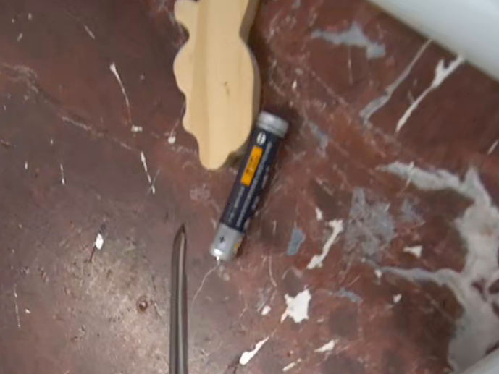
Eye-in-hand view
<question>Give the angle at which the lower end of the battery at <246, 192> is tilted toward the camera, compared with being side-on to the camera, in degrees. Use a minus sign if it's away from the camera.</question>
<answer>-2</answer>
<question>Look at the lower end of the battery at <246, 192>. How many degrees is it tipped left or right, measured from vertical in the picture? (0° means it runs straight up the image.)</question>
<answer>Left by 22°.</answer>
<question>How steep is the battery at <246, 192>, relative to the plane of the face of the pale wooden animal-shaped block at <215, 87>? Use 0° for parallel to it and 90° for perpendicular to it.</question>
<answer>1°.</answer>
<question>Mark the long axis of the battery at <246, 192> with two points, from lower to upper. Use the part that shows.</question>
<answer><219, 260> and <276, 115></answer>
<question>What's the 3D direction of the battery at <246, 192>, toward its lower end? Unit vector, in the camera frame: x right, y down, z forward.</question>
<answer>x=-0.40, y=0.92, z=0.03</answer>
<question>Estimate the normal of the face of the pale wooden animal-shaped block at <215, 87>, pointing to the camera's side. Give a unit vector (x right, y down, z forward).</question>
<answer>x=-0.30, y=-0.09, z=-0.95</answer>
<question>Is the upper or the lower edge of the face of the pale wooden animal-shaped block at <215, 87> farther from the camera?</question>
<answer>Upper.</answer>
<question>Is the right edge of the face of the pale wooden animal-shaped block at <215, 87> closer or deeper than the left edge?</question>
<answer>Closer.</answer>
